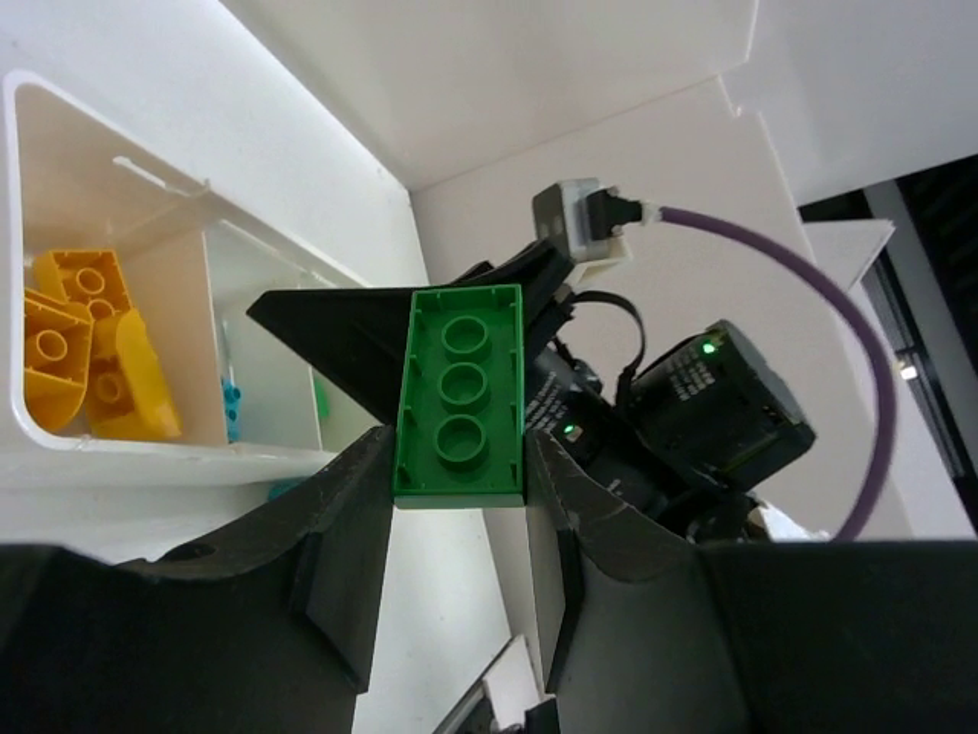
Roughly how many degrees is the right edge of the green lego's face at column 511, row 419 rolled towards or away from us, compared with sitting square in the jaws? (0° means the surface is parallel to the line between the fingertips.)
3 degrees towards
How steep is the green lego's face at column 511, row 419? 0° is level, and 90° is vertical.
73 degrees
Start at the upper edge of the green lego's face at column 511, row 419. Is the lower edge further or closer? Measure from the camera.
closer
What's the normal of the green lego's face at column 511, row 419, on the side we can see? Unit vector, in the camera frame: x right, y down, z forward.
[-0.07, -0.59, -0.80]
